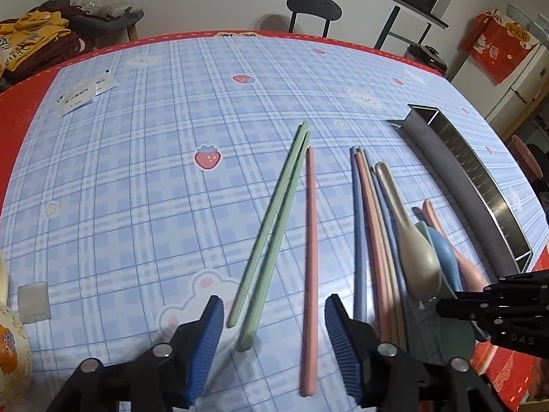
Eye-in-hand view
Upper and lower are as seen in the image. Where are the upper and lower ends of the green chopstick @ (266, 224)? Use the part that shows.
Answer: (305, 121) and (229, 327)
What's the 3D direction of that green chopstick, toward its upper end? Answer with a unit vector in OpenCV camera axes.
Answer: (0.29, -0.78, 0.56)
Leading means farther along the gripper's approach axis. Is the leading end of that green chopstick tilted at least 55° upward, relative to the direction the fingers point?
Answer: No.
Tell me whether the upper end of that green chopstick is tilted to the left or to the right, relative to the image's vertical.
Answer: Right.
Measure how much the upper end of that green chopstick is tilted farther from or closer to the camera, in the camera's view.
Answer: Farther by 36°.
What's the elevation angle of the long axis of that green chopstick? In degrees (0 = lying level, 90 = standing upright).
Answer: 1°.
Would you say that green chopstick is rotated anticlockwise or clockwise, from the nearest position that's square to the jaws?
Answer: Clockwise.
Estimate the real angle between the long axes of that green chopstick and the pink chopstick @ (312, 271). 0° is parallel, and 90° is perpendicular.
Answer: 14°.
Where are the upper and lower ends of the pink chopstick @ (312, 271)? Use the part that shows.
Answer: (309, 146) and (308, 395)
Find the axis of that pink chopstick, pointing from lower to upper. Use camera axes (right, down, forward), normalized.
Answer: (0.06, -0.83, 0.55)
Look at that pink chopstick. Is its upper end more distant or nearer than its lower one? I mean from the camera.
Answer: More distant.
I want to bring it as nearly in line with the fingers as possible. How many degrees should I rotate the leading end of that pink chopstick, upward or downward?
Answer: Turn it down by 49°.
